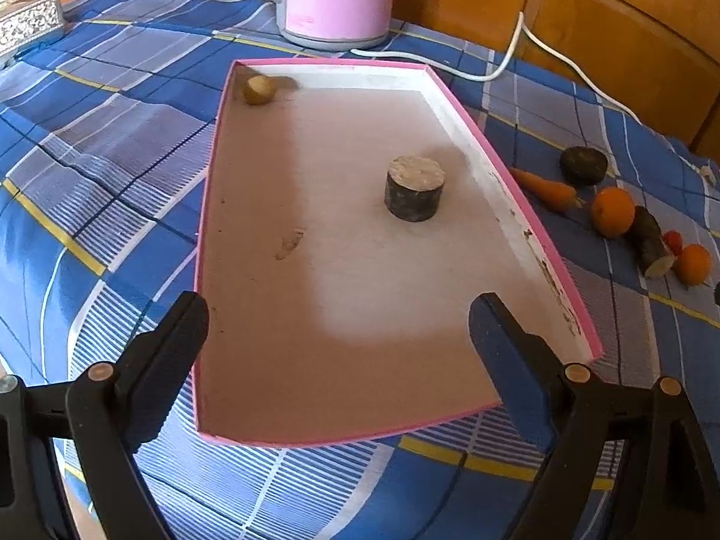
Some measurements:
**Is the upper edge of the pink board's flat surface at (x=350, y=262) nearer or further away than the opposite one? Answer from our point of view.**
Further away.

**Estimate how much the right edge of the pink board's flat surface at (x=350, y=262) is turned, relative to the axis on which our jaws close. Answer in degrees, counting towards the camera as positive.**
-4

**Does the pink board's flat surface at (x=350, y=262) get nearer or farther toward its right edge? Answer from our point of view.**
Farther.

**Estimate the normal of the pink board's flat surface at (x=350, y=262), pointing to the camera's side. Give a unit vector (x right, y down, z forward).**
[0.14, -0.55, -0.83]

